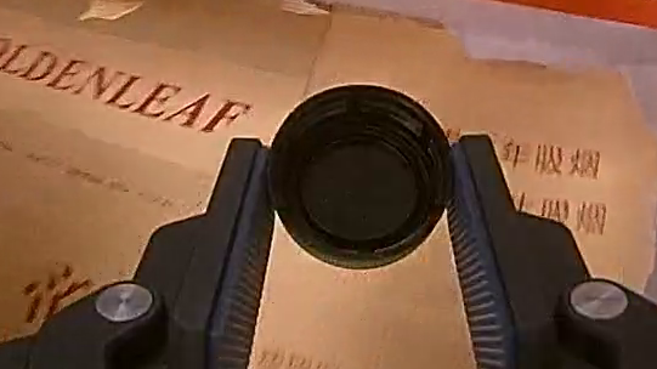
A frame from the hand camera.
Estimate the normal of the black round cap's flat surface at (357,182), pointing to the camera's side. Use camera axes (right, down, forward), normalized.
(-0.17, 0.10, -0.98)

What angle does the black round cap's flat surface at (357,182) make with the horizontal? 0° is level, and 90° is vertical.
23 degrees

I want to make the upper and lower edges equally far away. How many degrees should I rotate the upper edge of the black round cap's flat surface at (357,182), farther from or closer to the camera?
turn it 6 degrees farther from the camera

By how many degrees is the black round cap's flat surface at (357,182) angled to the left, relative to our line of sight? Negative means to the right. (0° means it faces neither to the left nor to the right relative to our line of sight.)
8

